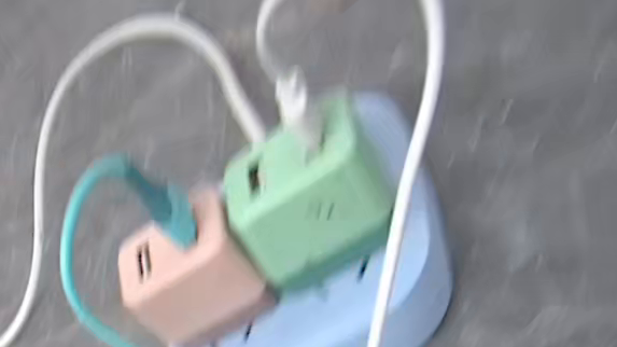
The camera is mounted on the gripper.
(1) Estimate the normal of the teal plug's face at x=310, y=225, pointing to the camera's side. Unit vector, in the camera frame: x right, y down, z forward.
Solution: (0.16, 0.63, -0.76)
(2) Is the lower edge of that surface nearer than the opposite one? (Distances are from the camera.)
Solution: Nope.
